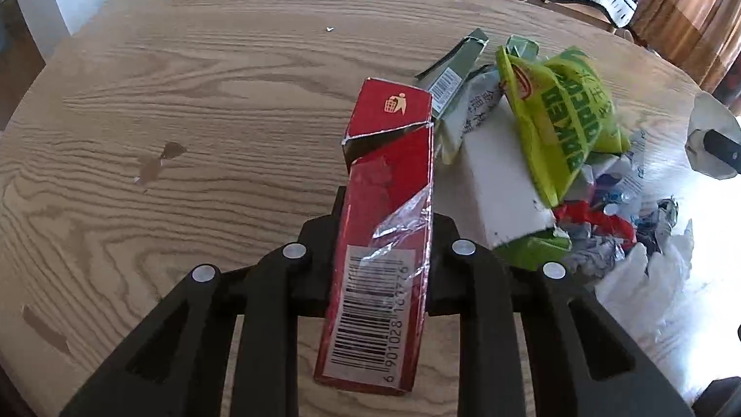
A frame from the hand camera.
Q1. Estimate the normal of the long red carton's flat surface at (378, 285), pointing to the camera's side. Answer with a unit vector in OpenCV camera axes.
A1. x=-0.02, y=-0.36, z=-0.93

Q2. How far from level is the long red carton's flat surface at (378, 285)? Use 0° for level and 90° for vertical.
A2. 6 degrees.

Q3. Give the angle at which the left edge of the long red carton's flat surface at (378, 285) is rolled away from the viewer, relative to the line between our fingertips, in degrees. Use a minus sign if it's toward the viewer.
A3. 1

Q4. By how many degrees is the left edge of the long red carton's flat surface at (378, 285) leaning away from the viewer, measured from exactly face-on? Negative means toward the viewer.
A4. 0

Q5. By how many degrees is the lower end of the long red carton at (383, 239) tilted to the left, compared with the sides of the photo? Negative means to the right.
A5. 7

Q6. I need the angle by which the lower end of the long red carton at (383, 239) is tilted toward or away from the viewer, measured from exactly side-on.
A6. Toward by 19 degrees.

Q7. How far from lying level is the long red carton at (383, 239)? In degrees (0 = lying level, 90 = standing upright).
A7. 3 degrees.

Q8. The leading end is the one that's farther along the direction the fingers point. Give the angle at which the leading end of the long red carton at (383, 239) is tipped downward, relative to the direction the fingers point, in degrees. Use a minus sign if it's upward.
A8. -38

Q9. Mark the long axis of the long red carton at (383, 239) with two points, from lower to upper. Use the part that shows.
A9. (362, 391) and (400, 81)

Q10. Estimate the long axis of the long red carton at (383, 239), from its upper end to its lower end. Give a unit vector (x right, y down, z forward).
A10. x=-0.13, y=0.93, z=-0.34

